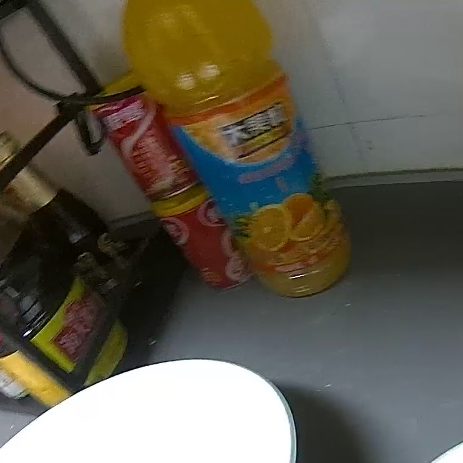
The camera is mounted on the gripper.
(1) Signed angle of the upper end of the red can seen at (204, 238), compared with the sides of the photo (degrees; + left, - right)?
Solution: 30
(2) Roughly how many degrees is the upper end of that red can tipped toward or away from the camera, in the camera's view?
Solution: toward the camera by 30 degrees
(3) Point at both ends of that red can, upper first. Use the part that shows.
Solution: (176, 189) and (233, 288)
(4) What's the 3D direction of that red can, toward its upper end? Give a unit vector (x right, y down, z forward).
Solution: [-0.39, -0.77, -0.50]
